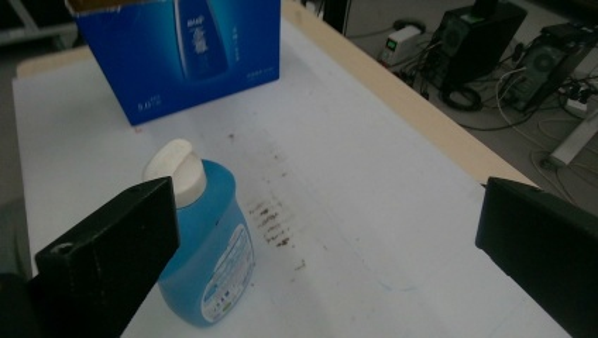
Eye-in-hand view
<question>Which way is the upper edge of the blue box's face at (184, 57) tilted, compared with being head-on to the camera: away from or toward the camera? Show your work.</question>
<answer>Normal (right, down, forward): x=0.50, y=0.70, z=-0.50
Result: toward the camera</answer>
